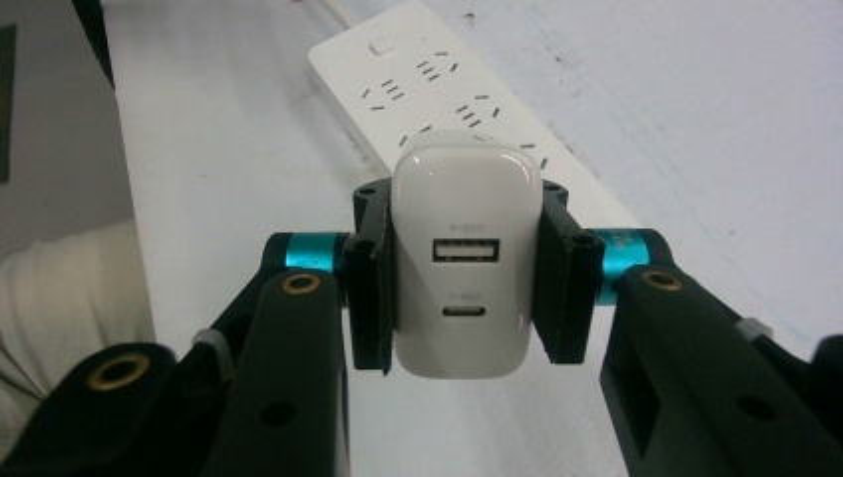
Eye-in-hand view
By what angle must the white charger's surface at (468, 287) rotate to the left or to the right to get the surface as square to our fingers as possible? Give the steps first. Normal (right, down, forward): x=-0.02, y=0.27, z=-0.96
Fingers: x=-0.01, y=-0.31, z=0.95
Result: Turn it to the right by 2 degrees.
